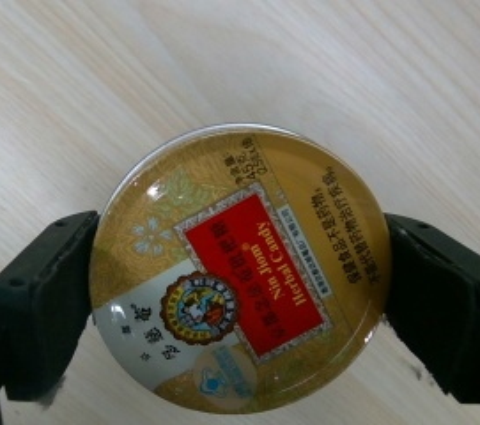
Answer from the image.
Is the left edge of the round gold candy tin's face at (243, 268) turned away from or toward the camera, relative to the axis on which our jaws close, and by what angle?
4 degrees toward
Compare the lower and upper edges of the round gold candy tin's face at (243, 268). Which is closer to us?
upper
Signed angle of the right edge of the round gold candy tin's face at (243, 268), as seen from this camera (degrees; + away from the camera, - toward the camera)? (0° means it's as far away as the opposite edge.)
11
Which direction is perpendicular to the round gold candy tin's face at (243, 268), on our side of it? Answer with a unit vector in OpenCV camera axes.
[0.17, 0.22, -0.96]
